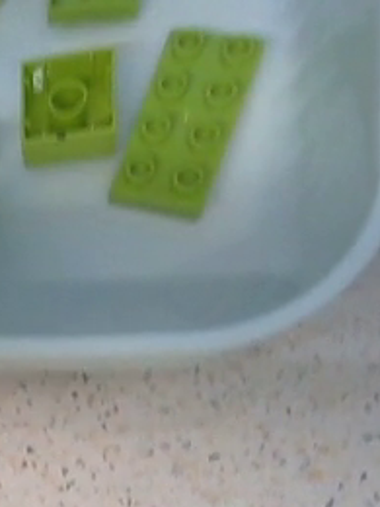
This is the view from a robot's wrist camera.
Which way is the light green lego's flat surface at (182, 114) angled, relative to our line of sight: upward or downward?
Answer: Up.
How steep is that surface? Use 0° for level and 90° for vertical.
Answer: 1 deg.
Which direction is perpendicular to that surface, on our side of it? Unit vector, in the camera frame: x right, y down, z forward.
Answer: (0.09, -0.40, -0.91)
